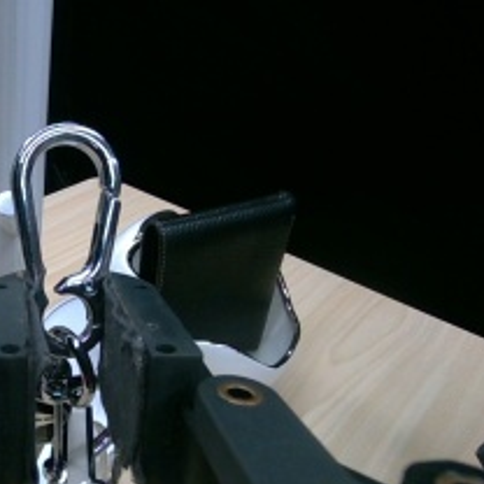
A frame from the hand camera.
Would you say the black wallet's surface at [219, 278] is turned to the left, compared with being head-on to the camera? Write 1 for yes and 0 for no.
0
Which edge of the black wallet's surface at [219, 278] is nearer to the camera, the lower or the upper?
Upper.
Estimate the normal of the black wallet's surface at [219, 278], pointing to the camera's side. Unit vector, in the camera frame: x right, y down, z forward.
(0.68, 0.39, -0.63)
